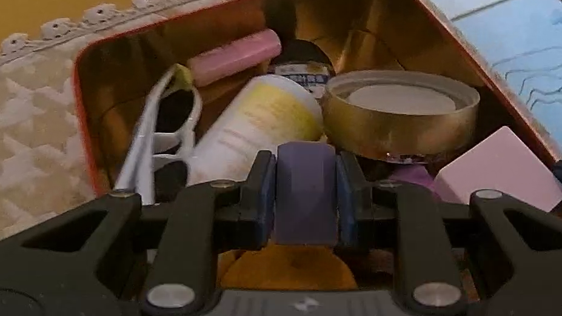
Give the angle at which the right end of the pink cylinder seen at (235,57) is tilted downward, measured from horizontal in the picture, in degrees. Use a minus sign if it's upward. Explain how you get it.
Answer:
Ends: right (279,39); left (191,75)
Result: -22
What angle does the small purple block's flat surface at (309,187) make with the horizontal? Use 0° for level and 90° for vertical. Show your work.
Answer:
Normal (right, down, forward): (-0.04, -0.17, -0.98)
Up: (0.04, -0.47, -0.88)
Result: 19 degrees
